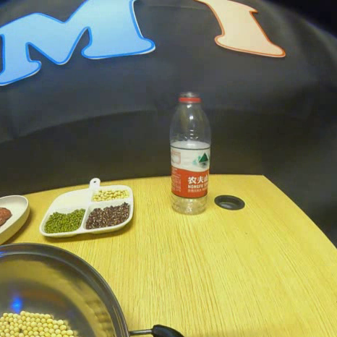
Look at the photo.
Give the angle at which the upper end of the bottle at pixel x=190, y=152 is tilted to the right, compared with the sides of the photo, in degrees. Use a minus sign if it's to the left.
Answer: -1
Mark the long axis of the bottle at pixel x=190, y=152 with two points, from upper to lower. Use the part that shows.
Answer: x=187, y=92 and x=189, y=213
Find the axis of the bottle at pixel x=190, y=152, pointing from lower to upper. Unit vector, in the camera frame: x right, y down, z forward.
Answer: [-0.01, -0.98, -0.19]
